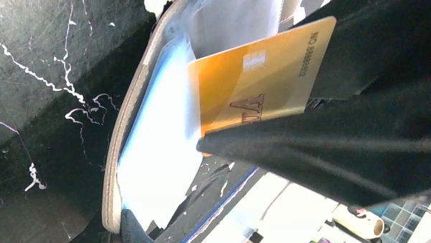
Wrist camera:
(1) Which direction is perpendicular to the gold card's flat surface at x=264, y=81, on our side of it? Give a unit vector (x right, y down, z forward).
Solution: (0.23, 0.70, -0.67)
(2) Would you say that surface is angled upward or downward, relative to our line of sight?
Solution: down
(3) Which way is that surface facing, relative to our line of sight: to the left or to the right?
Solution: right
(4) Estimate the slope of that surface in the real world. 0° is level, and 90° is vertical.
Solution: 41°
